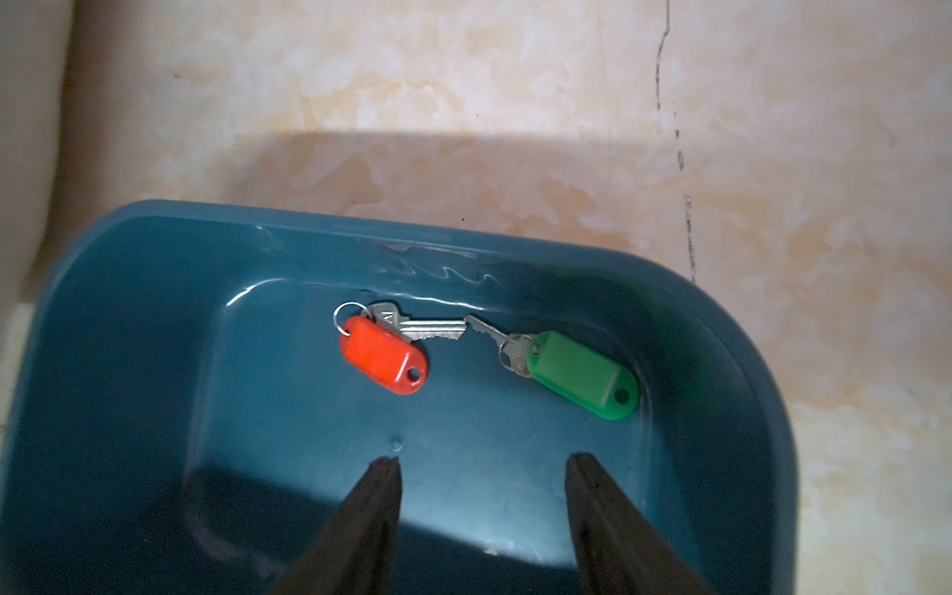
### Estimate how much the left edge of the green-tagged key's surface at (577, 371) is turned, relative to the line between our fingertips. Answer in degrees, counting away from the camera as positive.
10

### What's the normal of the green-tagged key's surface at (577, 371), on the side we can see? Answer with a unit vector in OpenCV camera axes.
[-0.19, -0.11, -0.98]

